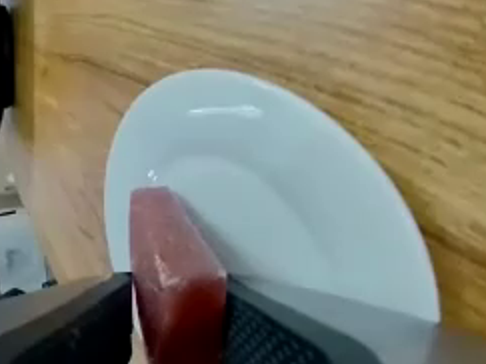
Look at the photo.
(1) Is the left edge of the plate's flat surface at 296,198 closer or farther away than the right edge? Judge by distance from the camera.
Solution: farther away
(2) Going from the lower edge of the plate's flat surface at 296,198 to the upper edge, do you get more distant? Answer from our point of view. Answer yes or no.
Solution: no
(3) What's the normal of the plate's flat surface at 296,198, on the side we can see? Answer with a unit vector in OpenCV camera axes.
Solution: (-0.67, 0.30, -0.68)
